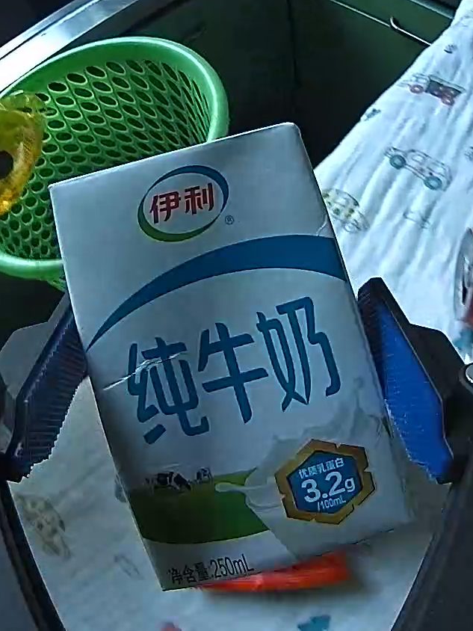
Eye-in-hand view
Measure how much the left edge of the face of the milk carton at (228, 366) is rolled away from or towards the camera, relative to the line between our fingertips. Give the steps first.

Normal (right, down, forward): (0.01, -0.04, -1.00)
Line between the fingertips: (1.00, 0.00, 0.03)
Result: 1° away from the camera

